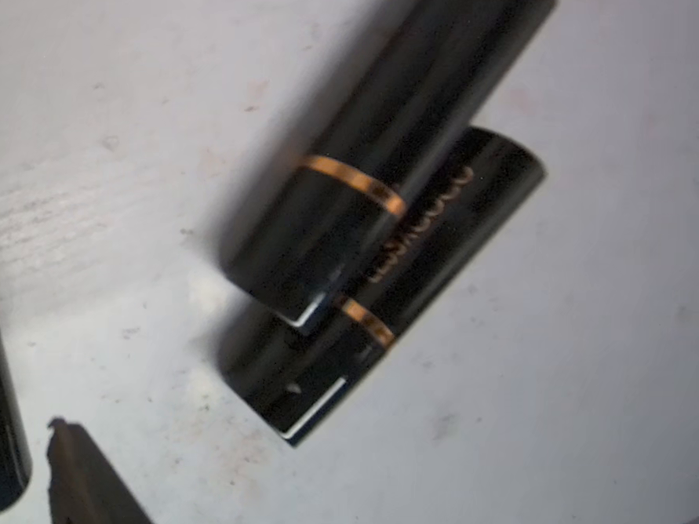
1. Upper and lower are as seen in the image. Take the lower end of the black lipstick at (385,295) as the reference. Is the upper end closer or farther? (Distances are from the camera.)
Farther.
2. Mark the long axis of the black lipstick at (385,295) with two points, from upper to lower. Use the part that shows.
(525,147) and (266,420)
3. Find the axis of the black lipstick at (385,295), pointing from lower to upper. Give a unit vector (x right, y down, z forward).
x=0.62, y=-0.76, z=0.22
